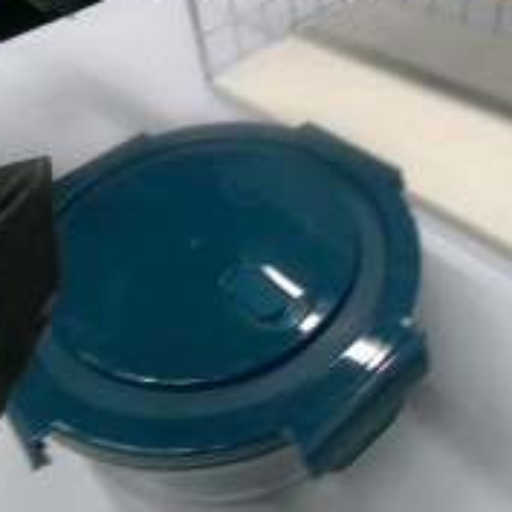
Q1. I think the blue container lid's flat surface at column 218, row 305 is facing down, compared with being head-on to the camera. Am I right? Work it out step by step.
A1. Normal (right, down, forward): (-0.12, -0.67, -0.73)
Result: no

